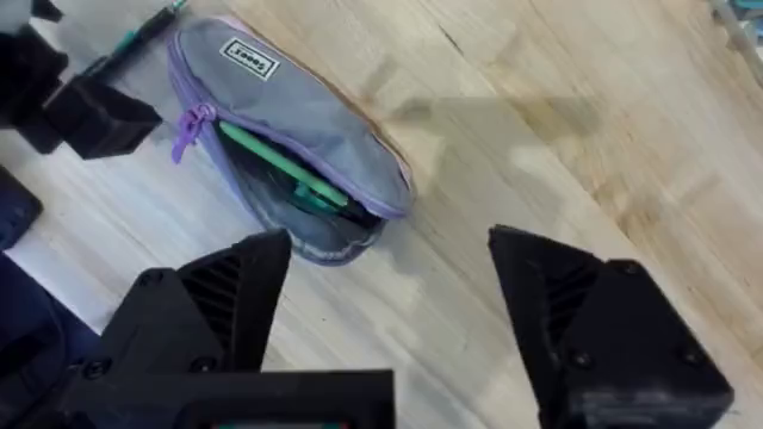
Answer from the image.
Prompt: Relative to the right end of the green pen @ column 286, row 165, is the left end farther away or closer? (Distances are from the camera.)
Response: closer

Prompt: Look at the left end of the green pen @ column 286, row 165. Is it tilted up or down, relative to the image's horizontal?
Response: up

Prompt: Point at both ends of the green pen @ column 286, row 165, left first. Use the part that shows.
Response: column 219, row 123 and column 348, row 204

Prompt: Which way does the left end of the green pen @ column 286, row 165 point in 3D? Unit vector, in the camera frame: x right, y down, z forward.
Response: x=-0.70, y=-0.45, z=-0.56

